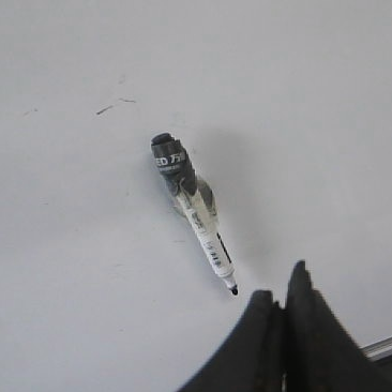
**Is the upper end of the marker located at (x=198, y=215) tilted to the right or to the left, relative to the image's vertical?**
to the left

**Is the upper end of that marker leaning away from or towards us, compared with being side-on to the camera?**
towards us

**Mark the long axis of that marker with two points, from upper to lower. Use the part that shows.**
(x=159, y=134) and (x=235, y=294)

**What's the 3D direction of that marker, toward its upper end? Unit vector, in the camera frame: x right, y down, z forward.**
x=-0.38, y=-0.82, z=-0.43

